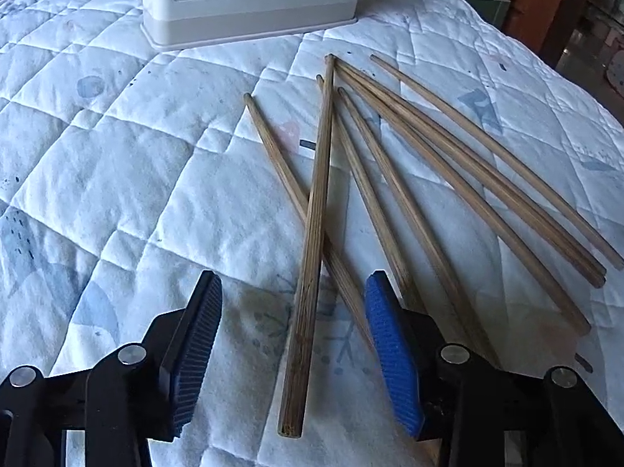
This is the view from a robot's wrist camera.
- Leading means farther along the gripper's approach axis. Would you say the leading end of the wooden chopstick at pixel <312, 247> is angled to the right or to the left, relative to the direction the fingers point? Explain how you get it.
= Ends: upper <331, 55>; lower <288, 437>
Axis, lower to upper (right, down, forward): x=0.09, y=-0.80, z=0.60
Fingers: x=-0.06, y=-0.39, z=0.92
Result: right
